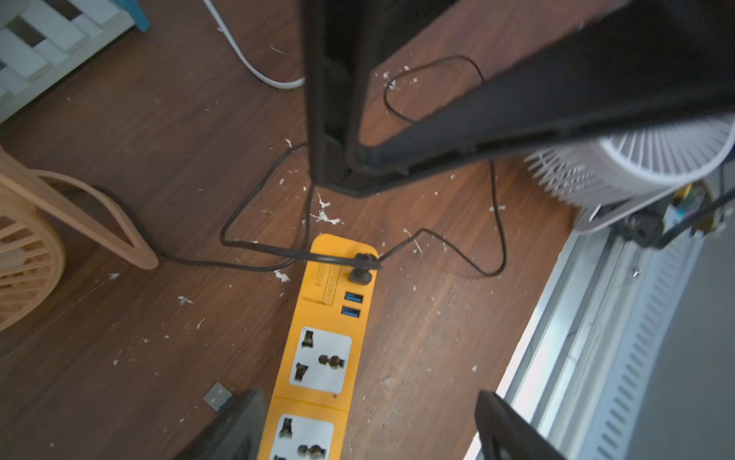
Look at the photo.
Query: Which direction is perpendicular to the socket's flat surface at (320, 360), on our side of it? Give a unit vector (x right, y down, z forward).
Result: [0.16, -0.38, -0.91]
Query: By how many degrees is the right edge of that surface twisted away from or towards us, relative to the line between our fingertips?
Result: Away from us by 9 degrees
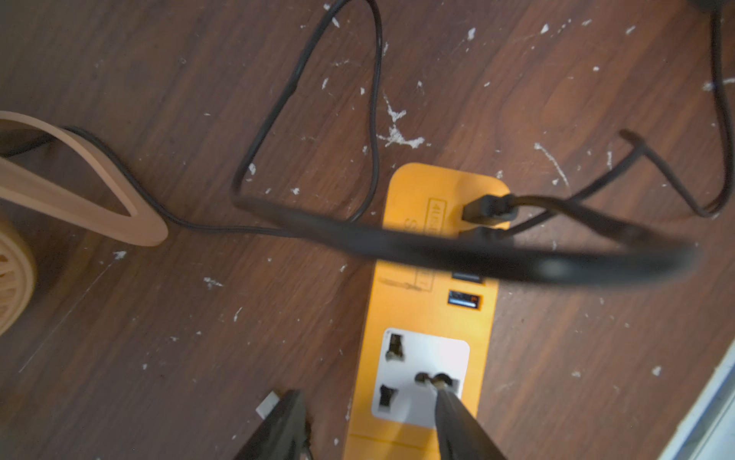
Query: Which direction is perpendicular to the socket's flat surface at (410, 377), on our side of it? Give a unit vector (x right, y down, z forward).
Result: [0.05, -0.23, -0.97]
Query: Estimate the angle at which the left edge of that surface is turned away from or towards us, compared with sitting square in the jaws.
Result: Towards us by 3 degrees
